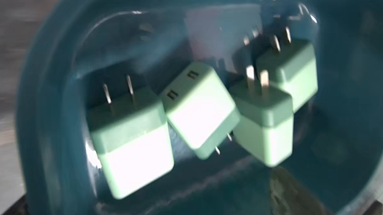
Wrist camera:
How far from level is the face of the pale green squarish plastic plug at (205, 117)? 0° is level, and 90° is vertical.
5 degrees

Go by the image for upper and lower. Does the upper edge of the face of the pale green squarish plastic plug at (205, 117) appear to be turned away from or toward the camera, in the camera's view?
toward the camera

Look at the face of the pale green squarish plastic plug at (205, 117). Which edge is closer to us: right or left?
the left edge

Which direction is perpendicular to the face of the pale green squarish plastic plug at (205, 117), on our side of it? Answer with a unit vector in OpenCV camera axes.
x=0.47, y=0.32, z=-0.82

